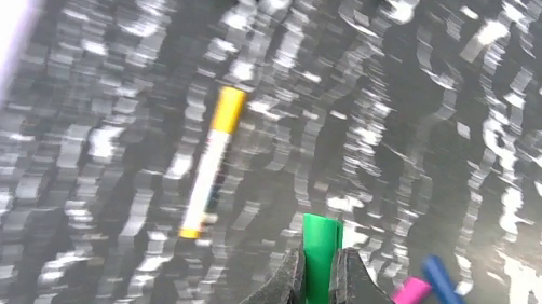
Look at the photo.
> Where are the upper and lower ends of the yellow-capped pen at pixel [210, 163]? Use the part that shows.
[235, 88] and [186, 238]
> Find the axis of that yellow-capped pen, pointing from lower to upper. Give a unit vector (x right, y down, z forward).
[0.30, -0.93, 0.19]
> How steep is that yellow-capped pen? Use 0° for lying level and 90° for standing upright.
0°
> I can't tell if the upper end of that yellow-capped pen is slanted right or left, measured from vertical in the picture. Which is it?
right
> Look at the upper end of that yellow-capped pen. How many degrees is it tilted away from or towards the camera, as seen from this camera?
7° away
